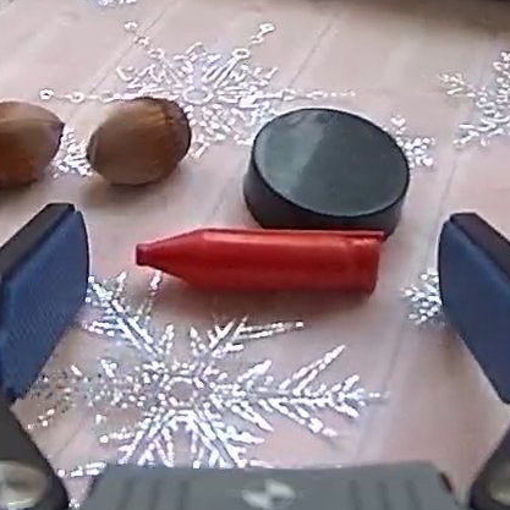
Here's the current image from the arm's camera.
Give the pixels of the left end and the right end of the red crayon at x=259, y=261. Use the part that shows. x=136, y=257 and x=383, y=261
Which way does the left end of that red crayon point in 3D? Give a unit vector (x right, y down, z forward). (-1.00, -0.02, -0.03)
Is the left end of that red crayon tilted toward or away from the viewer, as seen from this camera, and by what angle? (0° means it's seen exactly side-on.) 2° toward
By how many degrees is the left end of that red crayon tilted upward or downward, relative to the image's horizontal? 1° up
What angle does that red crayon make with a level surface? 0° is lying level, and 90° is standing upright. 0°
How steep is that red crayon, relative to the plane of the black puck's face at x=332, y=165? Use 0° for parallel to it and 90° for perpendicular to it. 3°
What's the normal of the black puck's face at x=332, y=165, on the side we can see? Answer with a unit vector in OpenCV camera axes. (0.08, -0.69, -0.72)
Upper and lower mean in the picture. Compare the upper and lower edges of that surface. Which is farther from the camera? upper
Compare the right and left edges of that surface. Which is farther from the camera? right
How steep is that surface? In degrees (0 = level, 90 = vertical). 3°
